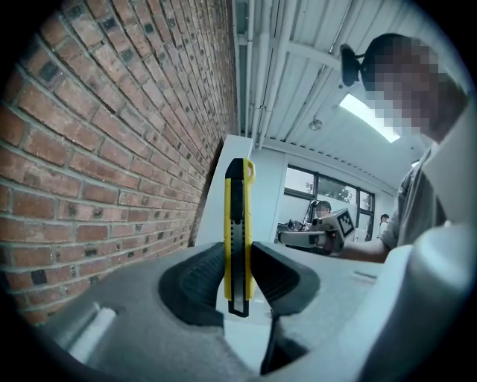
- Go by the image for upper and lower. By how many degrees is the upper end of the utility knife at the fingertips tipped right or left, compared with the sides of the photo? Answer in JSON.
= {"direction": "left", "degrees": 1}
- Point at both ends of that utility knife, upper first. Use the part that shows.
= (237,158) and (239,317)
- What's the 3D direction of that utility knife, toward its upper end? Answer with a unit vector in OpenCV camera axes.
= (-0.02, -0.95, 0.31)
